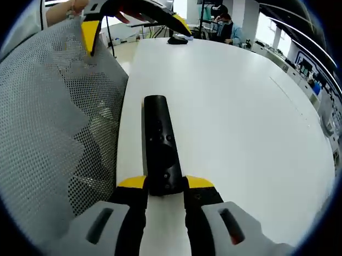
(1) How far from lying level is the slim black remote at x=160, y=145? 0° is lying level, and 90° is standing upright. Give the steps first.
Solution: Ends: upper x=155, y=95; lower x=167, y=194
Axis, lower to upper (right, down, forward): (-0.15, -0.81, 0.57)
Up: (0.02, -0.57, -0.82)
Result: 1°
